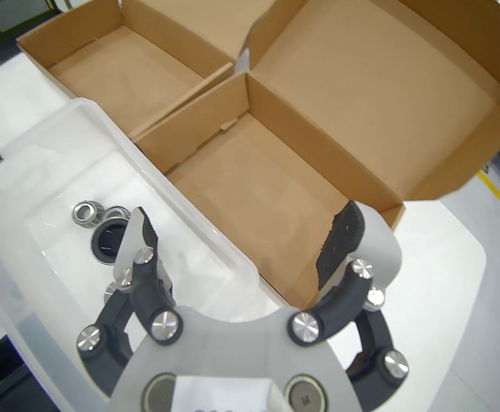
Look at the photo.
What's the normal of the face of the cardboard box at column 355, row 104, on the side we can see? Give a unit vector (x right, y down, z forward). [-0.27, 0.18, -0.95]
